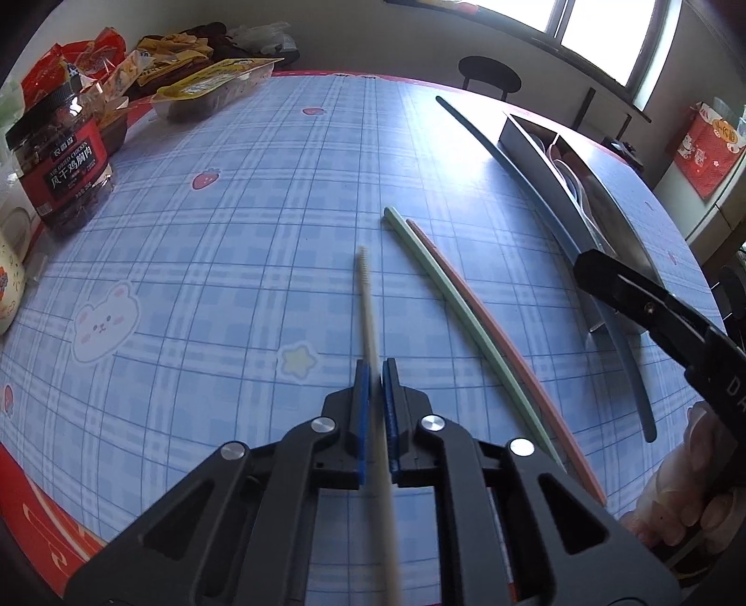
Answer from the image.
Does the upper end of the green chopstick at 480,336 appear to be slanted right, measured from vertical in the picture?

no

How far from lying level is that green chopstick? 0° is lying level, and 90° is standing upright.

0°

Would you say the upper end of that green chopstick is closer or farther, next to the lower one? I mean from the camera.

farther

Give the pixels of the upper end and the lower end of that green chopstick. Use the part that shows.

385,207 and 560,471

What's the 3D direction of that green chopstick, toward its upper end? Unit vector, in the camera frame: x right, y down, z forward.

(-0.46, -0.79, 0.40)

